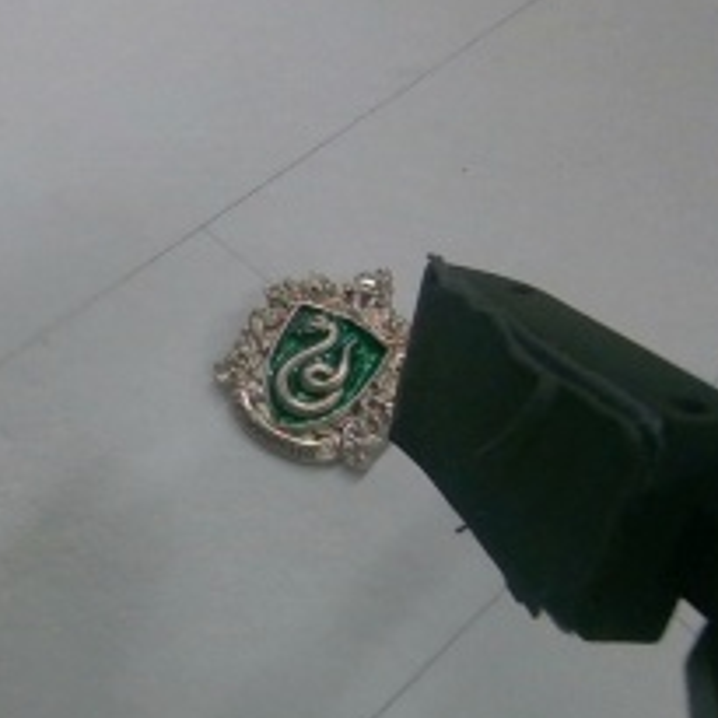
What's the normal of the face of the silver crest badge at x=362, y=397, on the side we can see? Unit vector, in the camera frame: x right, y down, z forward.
(0.11, -0.19, -0.98)
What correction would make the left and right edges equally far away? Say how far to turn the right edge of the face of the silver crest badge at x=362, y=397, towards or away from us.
Turn it 6° towards us
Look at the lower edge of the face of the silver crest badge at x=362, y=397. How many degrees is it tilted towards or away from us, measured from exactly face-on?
8° towards
